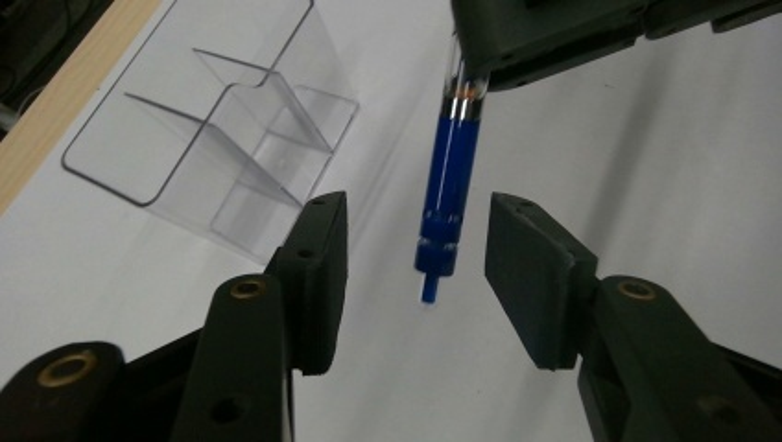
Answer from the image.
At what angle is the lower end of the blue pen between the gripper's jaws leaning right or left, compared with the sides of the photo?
10° left
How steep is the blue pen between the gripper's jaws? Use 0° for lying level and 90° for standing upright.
24°
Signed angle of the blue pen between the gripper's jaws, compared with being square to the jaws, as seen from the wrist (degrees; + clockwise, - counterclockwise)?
9
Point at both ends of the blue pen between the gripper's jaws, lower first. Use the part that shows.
(426,303) and (474,36)
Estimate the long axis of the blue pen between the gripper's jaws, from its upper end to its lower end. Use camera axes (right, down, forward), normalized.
x=-0.16, y=0.98, z=0.13
